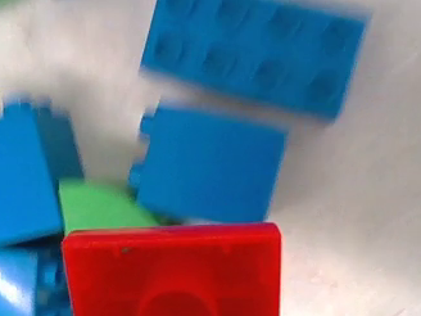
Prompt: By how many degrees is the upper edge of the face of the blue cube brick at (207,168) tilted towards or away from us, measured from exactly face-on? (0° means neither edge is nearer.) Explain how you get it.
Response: Normal (right, down, forward): x=-0.09, y=0.01, z=-1.00
Result: towards by 2 degrees

